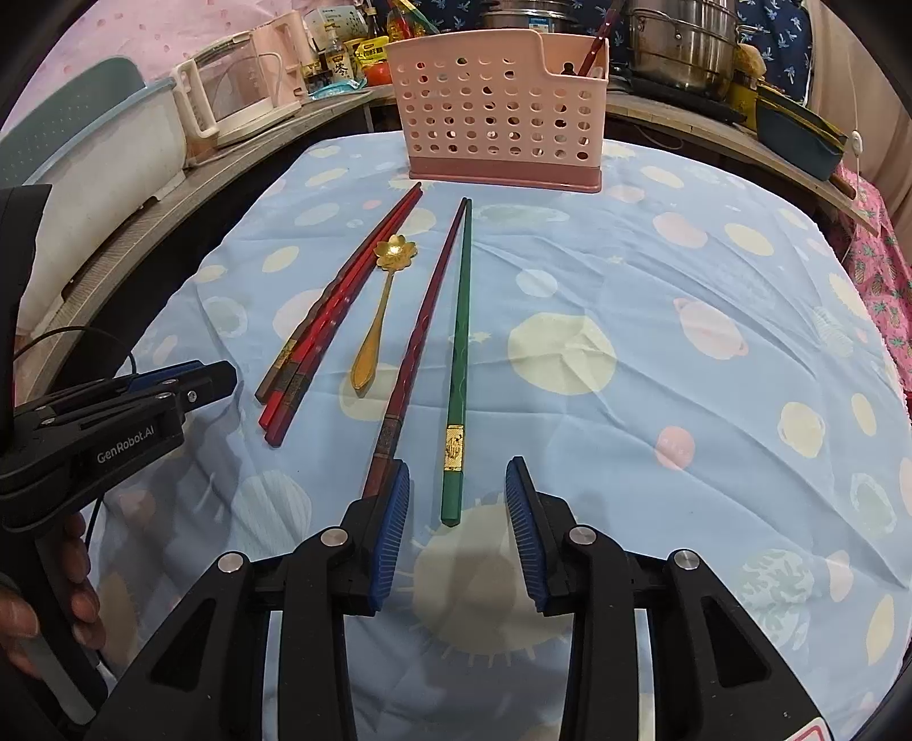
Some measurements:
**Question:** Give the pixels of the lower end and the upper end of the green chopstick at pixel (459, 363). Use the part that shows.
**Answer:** (449, 526) and (469, 199)

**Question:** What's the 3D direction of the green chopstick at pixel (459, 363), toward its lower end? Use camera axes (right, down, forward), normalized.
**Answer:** x=-0.05, y=0.80, z=-0.60

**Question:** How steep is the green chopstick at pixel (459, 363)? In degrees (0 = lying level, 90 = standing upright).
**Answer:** 1°

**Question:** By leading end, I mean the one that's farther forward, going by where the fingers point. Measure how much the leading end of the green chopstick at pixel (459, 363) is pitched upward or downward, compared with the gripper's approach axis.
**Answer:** Up by 40°

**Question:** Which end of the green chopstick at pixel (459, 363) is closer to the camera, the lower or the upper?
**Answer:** Lower

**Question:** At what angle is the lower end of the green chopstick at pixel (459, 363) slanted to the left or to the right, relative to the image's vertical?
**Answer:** Left by 3°

